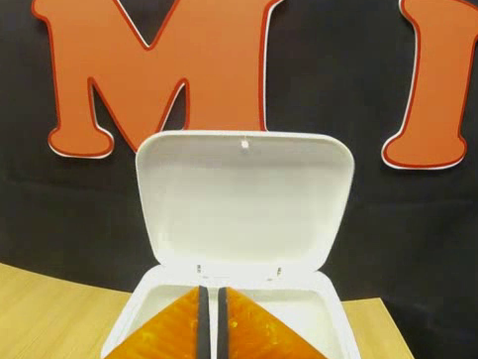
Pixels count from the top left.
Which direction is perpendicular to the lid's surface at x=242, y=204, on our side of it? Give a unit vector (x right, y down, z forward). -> x=-0.02, y=0.46, z=-0.89
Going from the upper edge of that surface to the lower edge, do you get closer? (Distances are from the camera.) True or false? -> false
